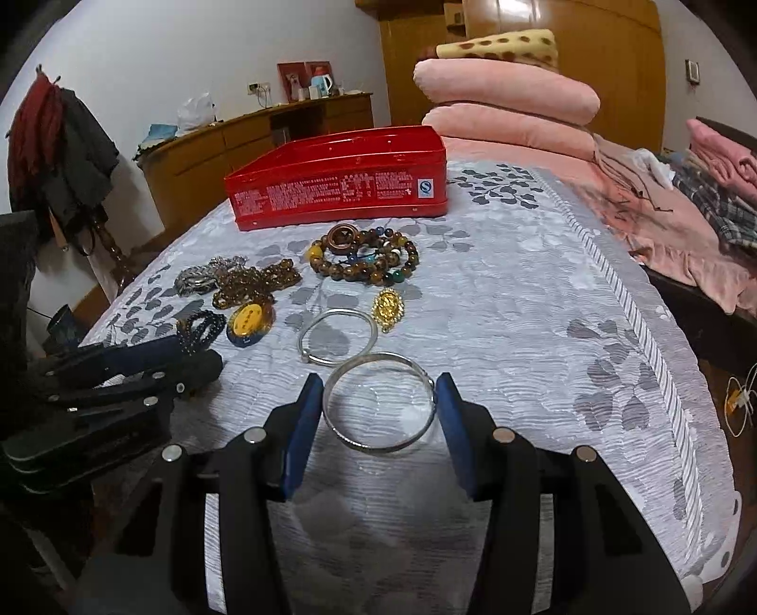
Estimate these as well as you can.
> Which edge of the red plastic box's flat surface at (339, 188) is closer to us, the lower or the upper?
upper
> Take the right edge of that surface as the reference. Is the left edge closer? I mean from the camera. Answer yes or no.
no
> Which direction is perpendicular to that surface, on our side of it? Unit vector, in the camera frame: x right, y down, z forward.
x=-0.10, y=0.66, z=-0.75
